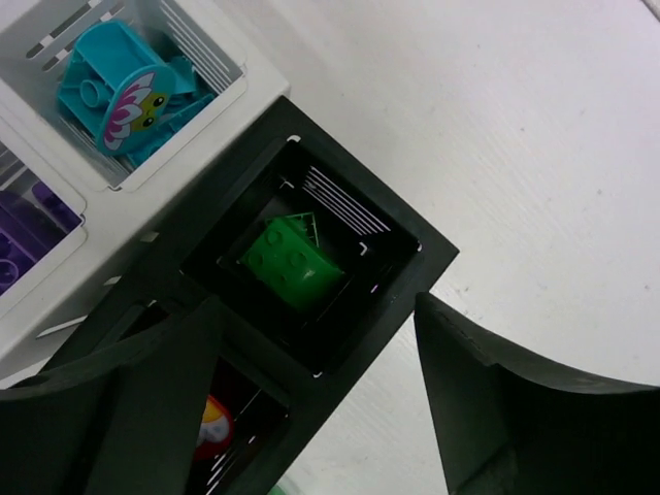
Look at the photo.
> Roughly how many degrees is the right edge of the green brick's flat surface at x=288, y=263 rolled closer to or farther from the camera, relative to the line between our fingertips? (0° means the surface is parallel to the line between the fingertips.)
7° closer to the camera
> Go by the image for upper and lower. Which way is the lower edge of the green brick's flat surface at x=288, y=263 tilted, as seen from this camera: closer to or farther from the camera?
farther from the camera
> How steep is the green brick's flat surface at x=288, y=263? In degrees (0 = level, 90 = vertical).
17°
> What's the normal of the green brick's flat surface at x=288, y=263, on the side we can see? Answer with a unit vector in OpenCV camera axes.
(-0.13, 0.11, -0.99)
